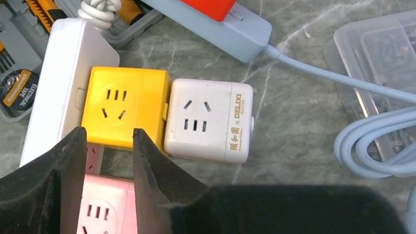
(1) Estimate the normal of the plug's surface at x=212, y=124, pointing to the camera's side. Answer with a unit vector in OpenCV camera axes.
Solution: x=-0.01, y=-0.18, z=-0.98
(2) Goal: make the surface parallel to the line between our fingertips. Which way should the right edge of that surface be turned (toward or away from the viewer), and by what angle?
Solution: turn it away from the viewer by 16°
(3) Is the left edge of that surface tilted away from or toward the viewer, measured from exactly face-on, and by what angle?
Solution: 0°
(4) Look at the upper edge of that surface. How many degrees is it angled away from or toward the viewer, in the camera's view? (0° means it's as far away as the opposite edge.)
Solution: away from the viewer by 9°
